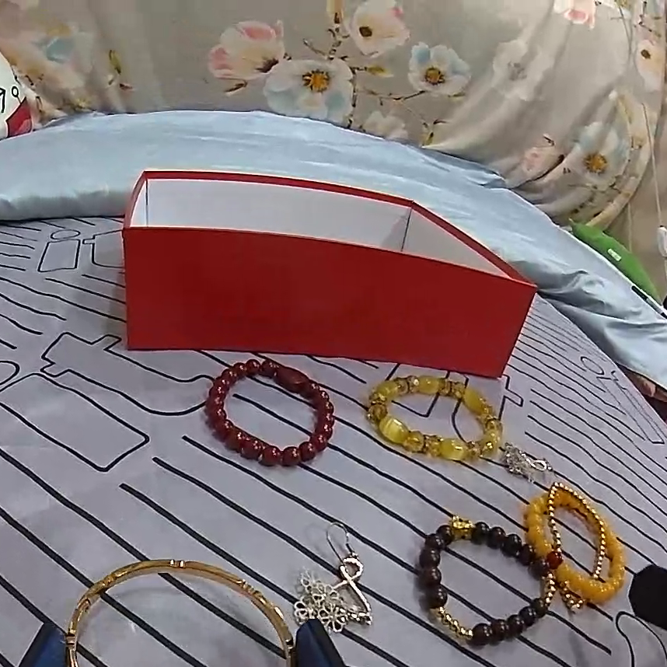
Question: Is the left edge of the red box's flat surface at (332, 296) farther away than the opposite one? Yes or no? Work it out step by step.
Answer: Normal (right, down, forward): (0.25, 0.51, -0.82)
Result: no

